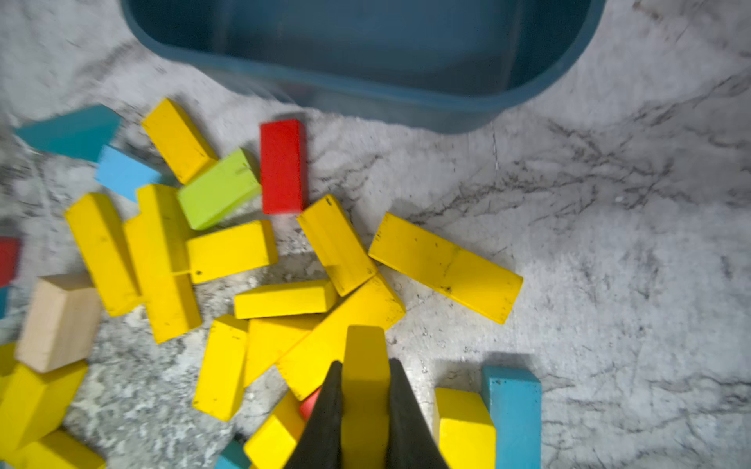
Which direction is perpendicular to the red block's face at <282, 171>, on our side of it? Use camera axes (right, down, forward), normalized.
(-0.12, 0.00, -0.99)
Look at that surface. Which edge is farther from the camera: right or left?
Left.
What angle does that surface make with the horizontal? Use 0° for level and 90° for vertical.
1 deg.
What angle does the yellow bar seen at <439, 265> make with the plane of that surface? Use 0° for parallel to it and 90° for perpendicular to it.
1 deg.
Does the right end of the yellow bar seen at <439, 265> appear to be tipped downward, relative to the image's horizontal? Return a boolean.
True
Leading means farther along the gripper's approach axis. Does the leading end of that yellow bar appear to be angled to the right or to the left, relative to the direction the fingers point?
Left.
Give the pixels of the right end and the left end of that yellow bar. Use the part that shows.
<512, 306> and <377, 230>
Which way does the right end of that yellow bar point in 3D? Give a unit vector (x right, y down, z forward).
(0.88, 0.46, -0.12)
